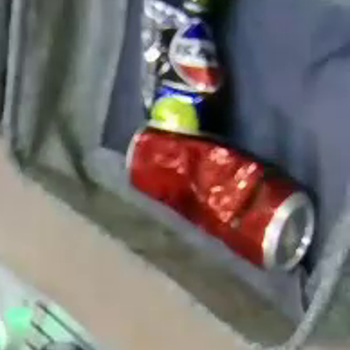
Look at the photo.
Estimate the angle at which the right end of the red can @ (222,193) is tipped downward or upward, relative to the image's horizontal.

down by 28 deg

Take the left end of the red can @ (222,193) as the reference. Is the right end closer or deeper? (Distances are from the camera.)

closer

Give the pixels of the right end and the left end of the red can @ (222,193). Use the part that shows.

(310,243) and (130,148)

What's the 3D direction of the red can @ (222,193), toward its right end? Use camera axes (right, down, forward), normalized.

[0.77, 0.34, -0.55]

